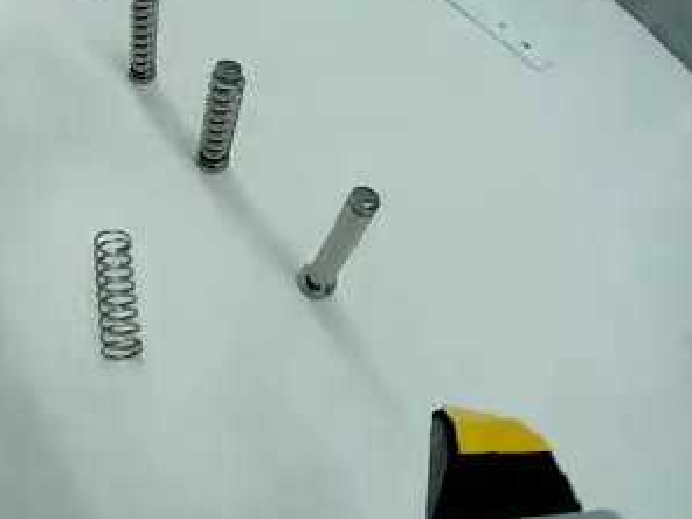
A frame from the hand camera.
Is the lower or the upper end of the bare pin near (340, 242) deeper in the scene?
the lower end
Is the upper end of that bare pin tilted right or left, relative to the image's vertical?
right
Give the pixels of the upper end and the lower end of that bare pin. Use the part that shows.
(370, 188) and (308, 296)
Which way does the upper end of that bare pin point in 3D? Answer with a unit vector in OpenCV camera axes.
(0.34, -0.53, -0.78)
